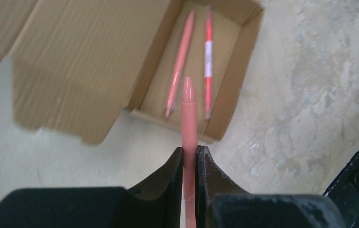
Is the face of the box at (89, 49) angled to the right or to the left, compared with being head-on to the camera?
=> right
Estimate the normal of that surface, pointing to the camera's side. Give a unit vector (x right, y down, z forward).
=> (0.62, 0.11, -0.77)
